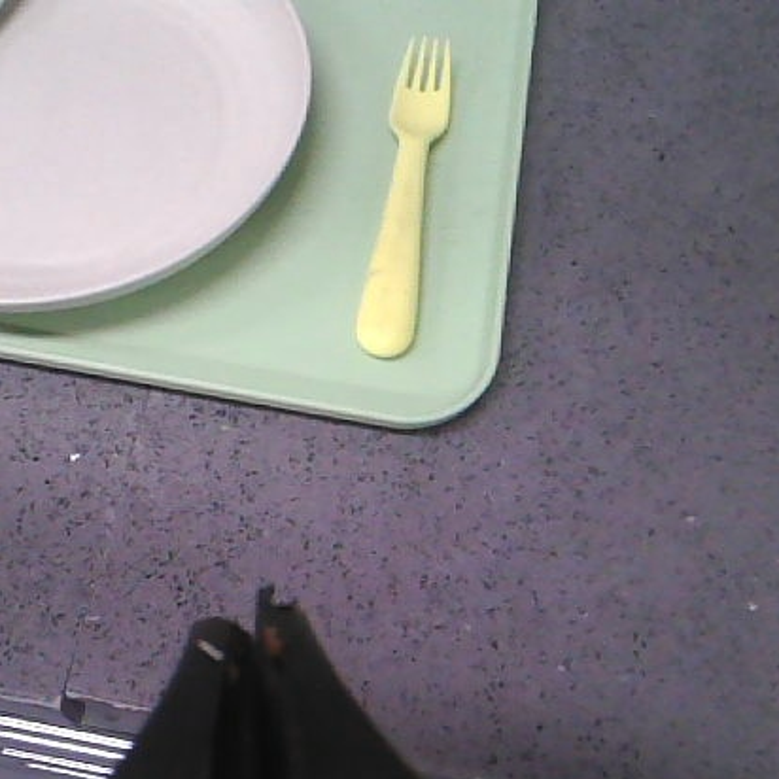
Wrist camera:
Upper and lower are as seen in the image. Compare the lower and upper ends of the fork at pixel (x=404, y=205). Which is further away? Upper
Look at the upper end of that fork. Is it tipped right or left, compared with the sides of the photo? Right
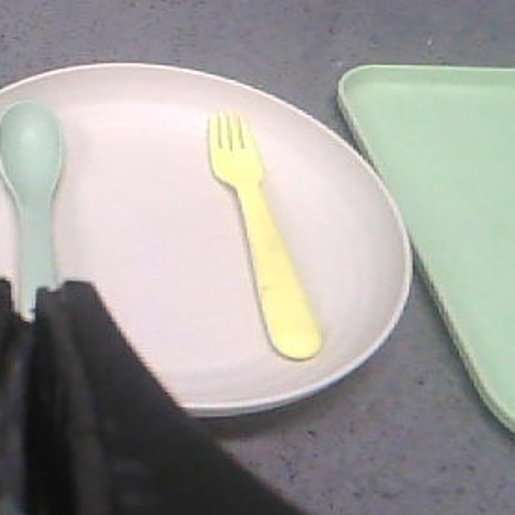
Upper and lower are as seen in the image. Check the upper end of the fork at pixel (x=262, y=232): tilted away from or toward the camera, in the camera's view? Away
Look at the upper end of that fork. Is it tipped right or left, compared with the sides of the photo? Left
